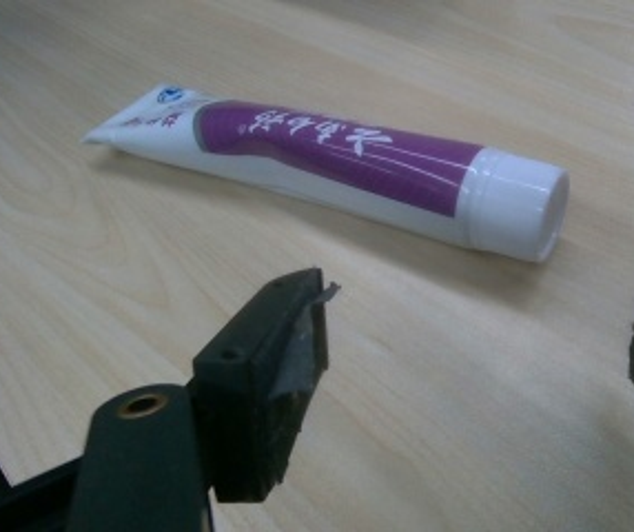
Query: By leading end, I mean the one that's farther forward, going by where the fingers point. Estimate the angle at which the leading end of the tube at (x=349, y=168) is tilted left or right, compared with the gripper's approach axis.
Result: 62° left
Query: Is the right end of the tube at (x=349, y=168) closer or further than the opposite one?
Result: closer
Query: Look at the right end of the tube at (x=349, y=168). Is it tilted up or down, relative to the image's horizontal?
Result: down
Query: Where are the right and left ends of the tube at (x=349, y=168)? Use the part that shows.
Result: (x=562, y=222) and (x=90, y=103)
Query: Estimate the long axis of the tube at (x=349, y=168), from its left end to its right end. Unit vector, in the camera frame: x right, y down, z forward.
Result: [0.75, 0.28, -0.60]
